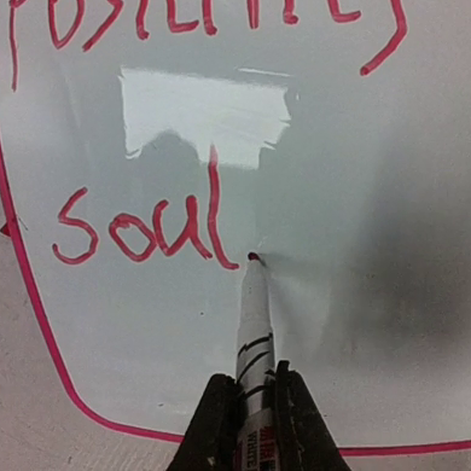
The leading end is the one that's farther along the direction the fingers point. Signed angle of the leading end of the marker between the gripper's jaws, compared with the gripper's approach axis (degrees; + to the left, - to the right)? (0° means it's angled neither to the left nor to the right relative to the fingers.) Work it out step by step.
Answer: Ends: upper (253,252); lower (257,470)
Axis, lower to upper (right, down, forward): (0.03, -0.45, 0.89)
Fingers: (0.04, -0.56, 0.83)
Result: 0
